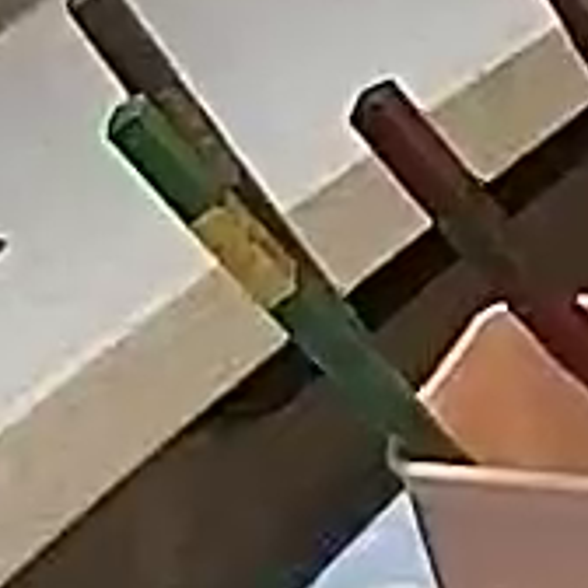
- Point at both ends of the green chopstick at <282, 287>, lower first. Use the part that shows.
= <451, 468> and <117, 103>
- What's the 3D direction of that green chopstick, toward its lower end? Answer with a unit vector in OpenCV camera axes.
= (0.62, 0.64, 0.45)
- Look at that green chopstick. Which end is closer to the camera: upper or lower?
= Upper
